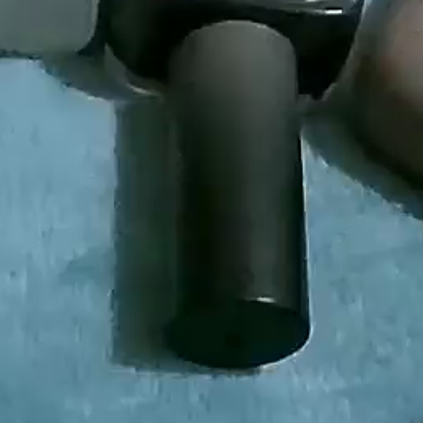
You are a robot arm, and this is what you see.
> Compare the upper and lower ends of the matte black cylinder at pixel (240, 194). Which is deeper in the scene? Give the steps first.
Ends: upper (230, 20); lower (246, 368)
Axis, lower to upper (right, down, forward): (-0.03, -0.87, 0.50)
Result: the upper end
